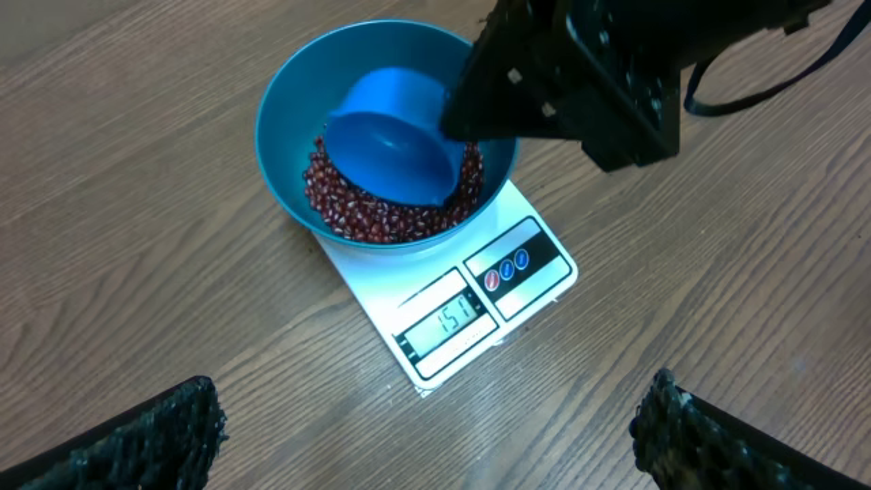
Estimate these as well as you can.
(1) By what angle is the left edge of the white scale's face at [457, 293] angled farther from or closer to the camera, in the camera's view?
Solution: 7 deg closer
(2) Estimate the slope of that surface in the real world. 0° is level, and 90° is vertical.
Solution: 6 deg
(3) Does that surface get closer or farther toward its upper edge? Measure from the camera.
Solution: farther
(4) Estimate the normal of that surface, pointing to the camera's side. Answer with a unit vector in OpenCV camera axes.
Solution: x=0.08, y=-0.26, z=-0.96
